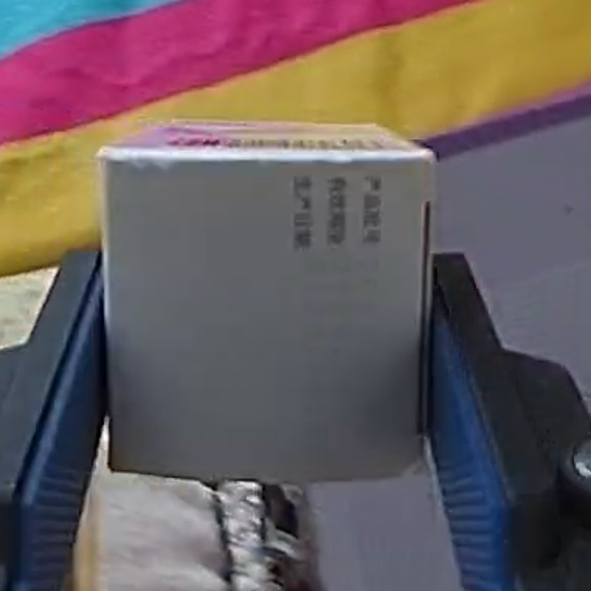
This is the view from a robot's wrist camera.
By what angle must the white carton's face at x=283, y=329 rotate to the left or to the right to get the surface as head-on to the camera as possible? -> Turn it 2° to the left.
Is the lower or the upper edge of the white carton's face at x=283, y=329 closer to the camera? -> The upper edge.
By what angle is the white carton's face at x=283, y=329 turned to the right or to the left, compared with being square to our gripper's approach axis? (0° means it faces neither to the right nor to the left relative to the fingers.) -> 1° to the right.
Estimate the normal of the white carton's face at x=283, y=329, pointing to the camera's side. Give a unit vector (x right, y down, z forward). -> (0.05, 0.27, -0.96)
